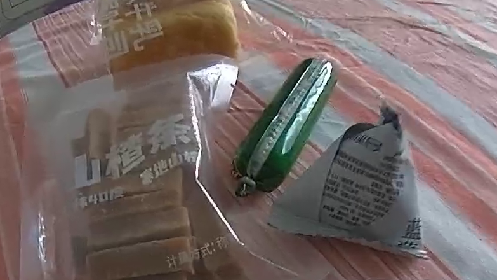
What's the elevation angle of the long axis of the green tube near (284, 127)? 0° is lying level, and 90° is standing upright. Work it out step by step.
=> Ends: upper (327, 59); lower (242, 198)
Axis, lower to upper (right, down, forward): x=0.41, y=-0.63, z=0.66
Up: x=-0.04, y=-0.77, z=-0.64
Result: 3 degrees
